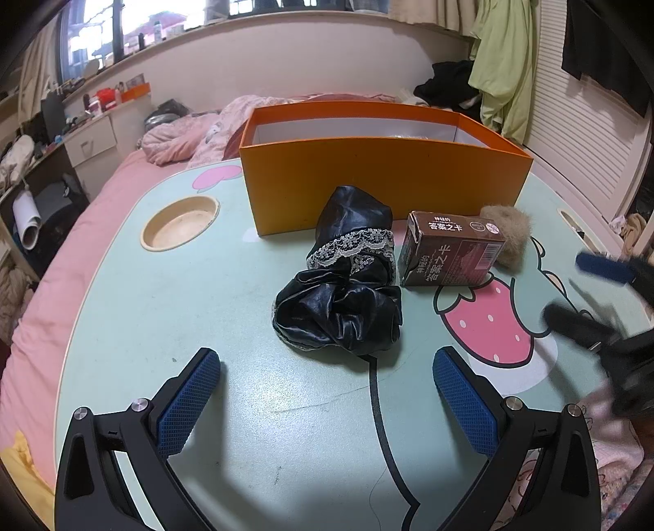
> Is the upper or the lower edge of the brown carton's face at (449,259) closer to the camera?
Upper
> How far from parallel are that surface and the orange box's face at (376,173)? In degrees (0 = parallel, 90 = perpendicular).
12°
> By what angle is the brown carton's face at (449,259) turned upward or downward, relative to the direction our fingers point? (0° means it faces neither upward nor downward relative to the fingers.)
Down by 32°
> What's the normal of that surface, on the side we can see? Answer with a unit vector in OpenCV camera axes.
(-0.01, 0.71, -0.71)
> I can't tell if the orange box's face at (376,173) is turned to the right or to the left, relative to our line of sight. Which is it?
Right
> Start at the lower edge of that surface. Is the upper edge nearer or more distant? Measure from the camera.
Nearer
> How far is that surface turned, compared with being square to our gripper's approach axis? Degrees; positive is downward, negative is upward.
36
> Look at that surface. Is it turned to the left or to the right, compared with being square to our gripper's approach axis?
Right
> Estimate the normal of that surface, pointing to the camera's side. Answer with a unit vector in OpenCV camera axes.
(0.19, 0.74, -0.65)
